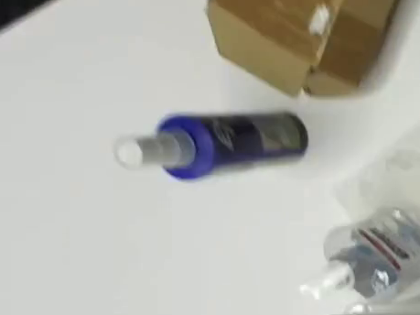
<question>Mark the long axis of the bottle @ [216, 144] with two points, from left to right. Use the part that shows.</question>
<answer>[115, 156] and [306, 133]</answer>
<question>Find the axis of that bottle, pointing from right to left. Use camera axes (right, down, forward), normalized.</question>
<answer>x=-0.70, y=0.14, z=-0.70</answer>
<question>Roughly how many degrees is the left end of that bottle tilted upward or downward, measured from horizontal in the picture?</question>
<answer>7° down</answer>
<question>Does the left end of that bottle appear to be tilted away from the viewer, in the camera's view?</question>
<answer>no</answer>
